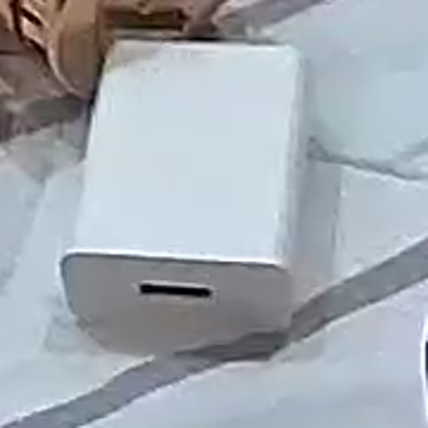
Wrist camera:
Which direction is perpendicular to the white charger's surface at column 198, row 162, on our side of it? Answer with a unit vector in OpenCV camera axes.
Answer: x=-0.02, y=-0.57, z=-0.82
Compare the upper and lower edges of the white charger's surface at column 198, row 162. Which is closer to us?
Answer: the lower edge
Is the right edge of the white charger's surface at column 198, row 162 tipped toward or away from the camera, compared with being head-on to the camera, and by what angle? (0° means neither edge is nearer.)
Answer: 2 deg toward the camera
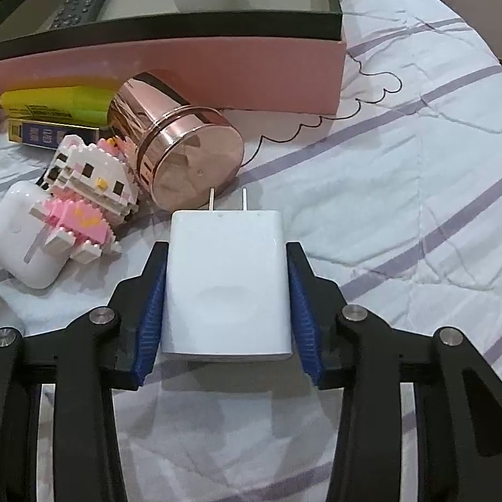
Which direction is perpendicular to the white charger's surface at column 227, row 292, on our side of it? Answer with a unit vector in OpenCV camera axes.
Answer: x=0.01, y=-0.40, z=-0.92
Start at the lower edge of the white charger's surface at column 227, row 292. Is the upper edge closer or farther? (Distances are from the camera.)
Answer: farther
